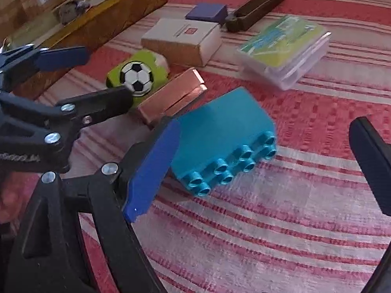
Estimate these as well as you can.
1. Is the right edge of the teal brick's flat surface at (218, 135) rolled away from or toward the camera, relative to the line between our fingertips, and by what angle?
2° toward.
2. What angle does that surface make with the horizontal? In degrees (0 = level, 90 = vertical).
3°.
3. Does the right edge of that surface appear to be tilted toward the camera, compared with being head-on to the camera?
Yes.
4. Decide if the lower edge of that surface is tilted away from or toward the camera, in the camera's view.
Toward.
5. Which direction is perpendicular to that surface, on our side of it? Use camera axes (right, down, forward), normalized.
(-0.25, -0.48, -0.84)
